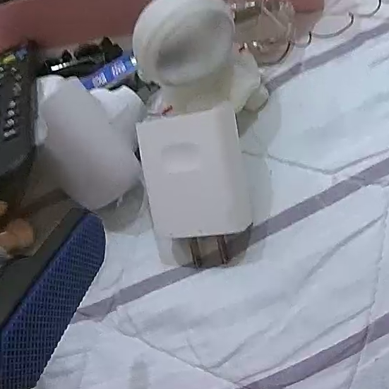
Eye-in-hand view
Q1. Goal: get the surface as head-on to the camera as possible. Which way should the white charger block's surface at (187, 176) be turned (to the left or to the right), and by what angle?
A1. Turn it right by 25°.

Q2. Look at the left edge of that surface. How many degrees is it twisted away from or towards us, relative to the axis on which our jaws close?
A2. Away by 12°.

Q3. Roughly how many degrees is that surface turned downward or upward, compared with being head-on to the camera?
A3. Down by 8°.

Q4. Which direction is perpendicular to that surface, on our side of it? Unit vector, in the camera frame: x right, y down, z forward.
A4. x=-0.40, y=0.16, z=-0.90

